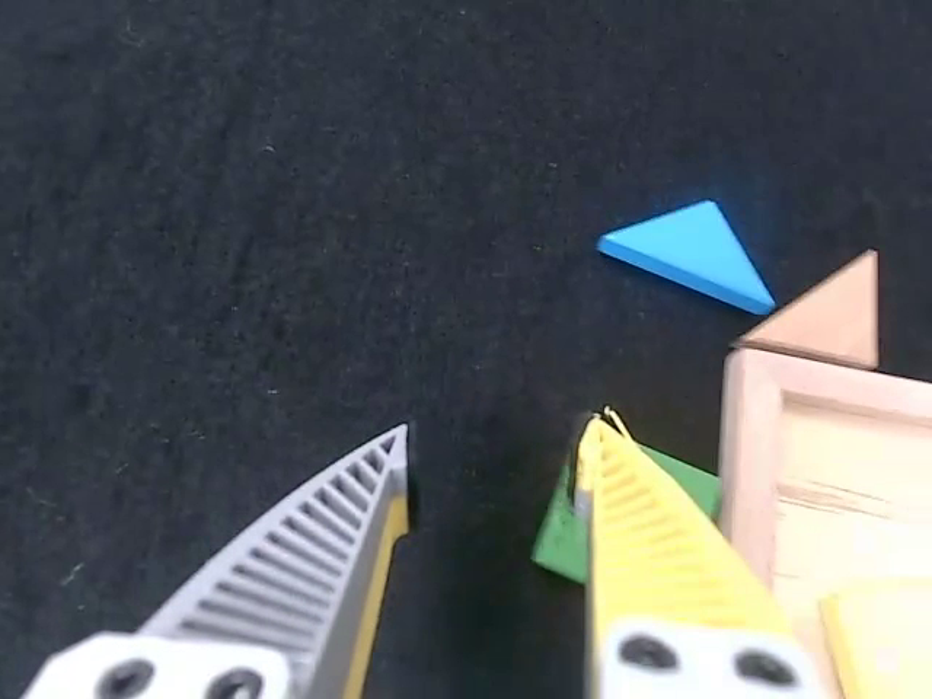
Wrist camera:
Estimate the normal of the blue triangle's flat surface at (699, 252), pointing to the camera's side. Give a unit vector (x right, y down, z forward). x=0.07, y=-0.29, z=-0.95
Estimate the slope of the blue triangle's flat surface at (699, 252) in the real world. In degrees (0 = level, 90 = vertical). 1 deg
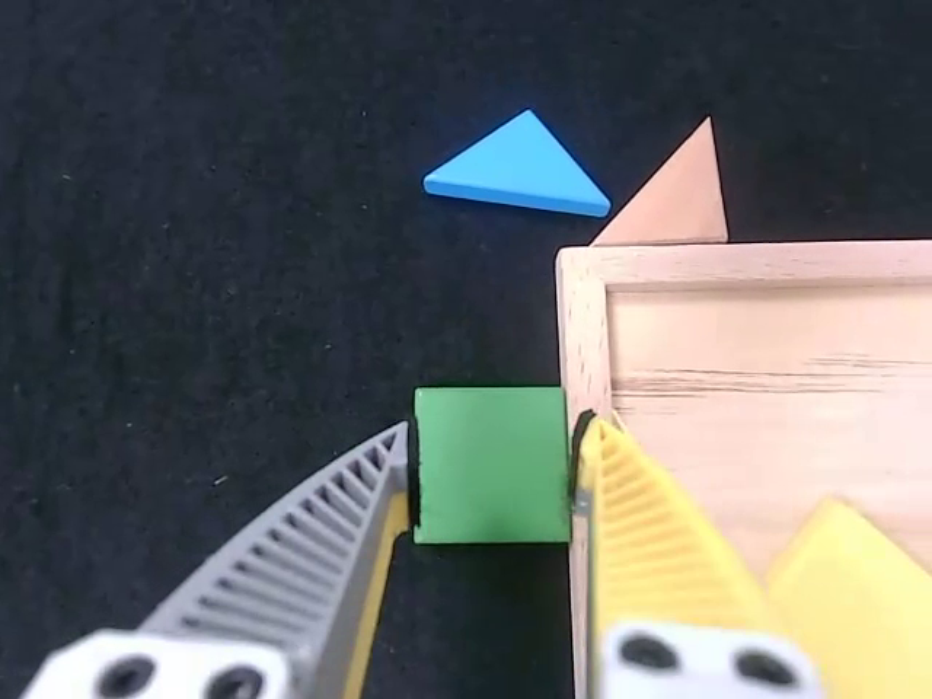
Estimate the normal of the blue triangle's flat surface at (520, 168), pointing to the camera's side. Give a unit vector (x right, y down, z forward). x=-0.01, y=-0.20, z=-0.98
